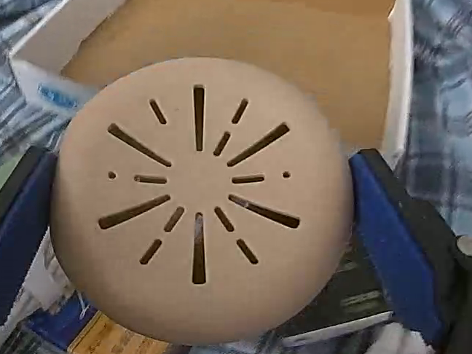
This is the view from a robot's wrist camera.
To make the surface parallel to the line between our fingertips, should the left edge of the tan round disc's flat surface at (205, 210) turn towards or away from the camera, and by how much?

Turn it towards the camera by 3°.

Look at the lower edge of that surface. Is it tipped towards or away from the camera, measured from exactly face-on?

Towards.

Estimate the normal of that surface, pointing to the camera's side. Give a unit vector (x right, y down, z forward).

(0.02, -0.39, -0.92)

